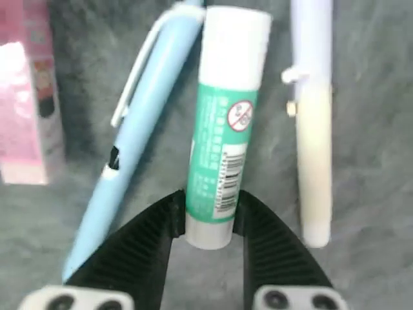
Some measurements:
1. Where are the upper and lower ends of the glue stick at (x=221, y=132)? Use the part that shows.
(x=240, y=7) and (x=203, y=249)
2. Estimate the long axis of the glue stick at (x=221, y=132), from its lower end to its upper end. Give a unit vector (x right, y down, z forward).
(0.13, -0.93, -0.35)
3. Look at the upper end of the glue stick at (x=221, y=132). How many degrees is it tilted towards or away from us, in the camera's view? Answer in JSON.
{"direction": "towards", "degrees": 19}
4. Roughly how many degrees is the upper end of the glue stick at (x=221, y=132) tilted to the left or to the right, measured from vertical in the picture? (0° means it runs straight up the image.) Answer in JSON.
{"direction": "right", "degrees": 9}
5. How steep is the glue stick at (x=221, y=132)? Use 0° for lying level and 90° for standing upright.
3°
